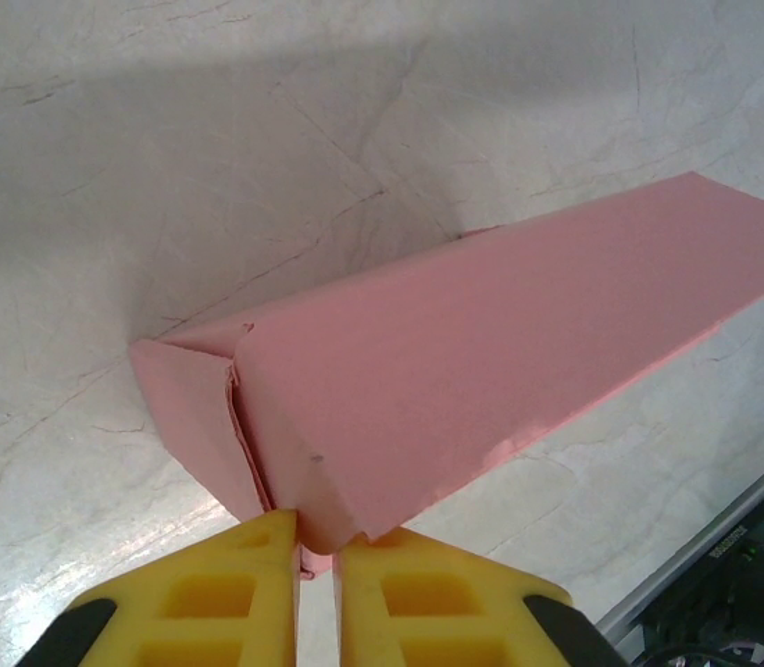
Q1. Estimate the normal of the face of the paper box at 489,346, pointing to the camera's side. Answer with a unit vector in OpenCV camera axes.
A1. [0.19, -0.68, -0.71]

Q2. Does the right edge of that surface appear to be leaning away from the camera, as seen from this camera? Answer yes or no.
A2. yes

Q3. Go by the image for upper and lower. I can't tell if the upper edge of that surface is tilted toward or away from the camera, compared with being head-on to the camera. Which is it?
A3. away

